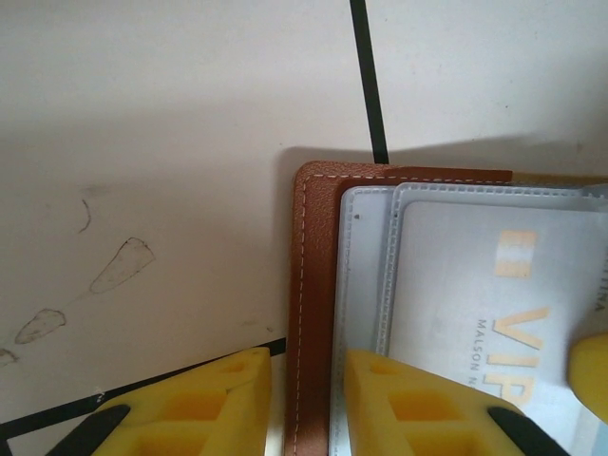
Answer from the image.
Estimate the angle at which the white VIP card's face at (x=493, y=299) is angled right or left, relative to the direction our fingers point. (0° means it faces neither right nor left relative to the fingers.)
0 deg

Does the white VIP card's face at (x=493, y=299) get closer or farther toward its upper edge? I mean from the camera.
closer

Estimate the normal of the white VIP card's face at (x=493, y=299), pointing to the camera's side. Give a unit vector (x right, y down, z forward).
[0.00, 0.20, -0.98]

